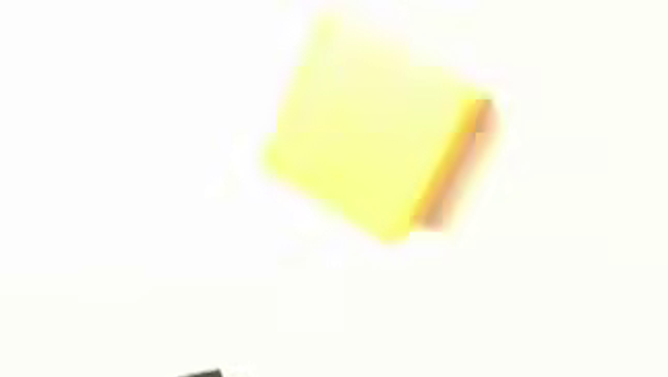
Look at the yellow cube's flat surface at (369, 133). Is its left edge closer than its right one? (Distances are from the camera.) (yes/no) No
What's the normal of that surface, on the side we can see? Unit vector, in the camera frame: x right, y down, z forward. x=-0.27, y=0.10, z=-0.96
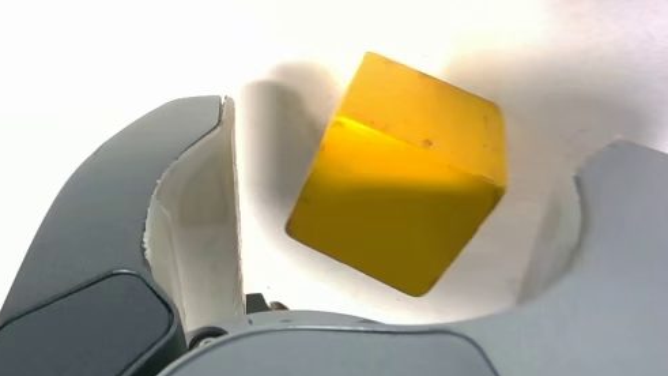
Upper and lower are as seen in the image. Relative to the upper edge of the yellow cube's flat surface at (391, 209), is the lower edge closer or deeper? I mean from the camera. Deeper
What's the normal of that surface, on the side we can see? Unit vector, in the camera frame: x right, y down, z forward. x=-0.23, y=0.54, z=-0.81
